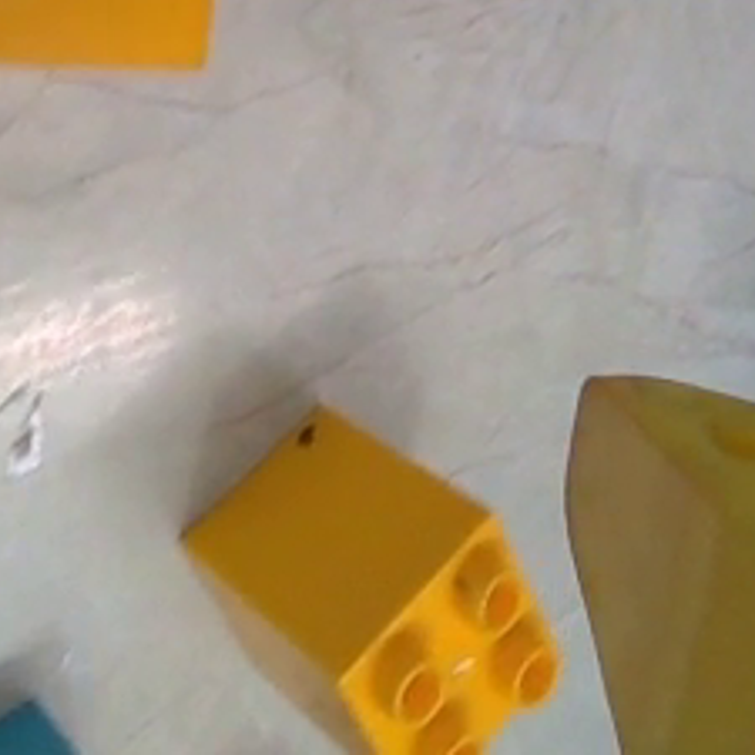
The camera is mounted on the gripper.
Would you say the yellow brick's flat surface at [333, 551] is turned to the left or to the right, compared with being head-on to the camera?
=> Left
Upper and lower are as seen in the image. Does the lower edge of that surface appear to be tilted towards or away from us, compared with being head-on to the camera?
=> Towards
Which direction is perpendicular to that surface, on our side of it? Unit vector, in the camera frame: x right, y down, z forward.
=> x=-0.34, y=-0.67, z=-0.66
